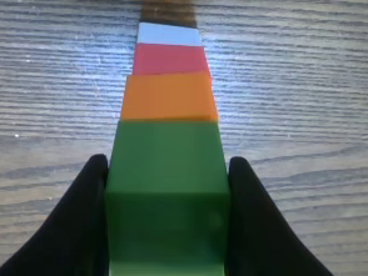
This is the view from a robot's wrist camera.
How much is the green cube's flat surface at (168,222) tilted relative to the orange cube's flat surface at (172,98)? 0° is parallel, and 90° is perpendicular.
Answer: 77 degrees
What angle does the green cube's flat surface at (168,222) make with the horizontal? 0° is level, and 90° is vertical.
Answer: 10 degrees
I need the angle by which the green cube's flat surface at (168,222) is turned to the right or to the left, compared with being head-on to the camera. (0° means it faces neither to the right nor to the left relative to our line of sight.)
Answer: 0 degrees
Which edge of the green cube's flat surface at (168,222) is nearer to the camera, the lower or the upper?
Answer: upper
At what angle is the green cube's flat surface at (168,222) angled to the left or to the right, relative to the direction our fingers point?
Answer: 0 degrees
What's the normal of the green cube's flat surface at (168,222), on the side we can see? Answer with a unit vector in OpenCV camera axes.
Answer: [0.03, 0.41, -0.91]
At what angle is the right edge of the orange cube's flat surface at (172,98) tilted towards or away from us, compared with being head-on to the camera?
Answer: 2 degrees away
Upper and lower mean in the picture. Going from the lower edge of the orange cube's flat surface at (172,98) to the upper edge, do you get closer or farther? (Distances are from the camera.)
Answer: farther
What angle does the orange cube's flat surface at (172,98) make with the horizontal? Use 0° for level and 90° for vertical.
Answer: 87 degrees
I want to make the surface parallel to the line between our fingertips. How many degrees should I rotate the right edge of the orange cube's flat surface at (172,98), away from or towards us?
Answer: turn it 1 degree away from us
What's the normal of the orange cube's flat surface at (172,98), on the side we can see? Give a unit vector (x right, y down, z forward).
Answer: [0.04, -0.80, -0.60]
